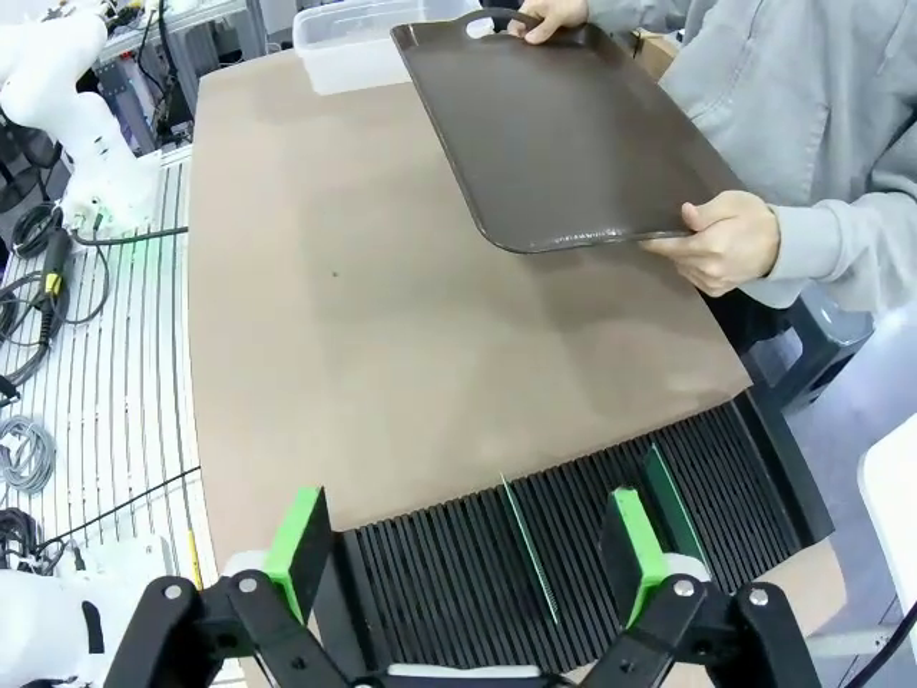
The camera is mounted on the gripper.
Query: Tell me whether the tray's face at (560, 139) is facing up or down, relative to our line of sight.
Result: Up.
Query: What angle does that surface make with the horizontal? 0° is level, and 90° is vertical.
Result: 3 degrees.
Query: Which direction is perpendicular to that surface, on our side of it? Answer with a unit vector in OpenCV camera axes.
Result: [0.05, -0.53, -0.85]
